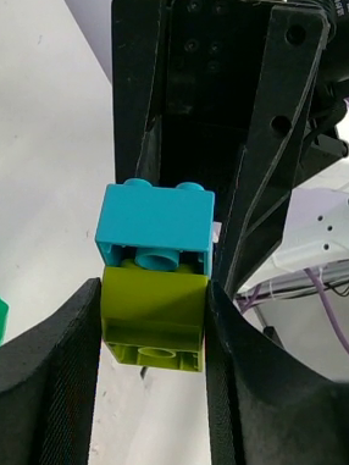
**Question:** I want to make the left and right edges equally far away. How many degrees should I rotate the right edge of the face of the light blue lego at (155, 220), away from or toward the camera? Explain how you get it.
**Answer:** Normal (right, down, forward): (-0.05, -0.43, -0.90)
Result: turn it 5° away from the camera

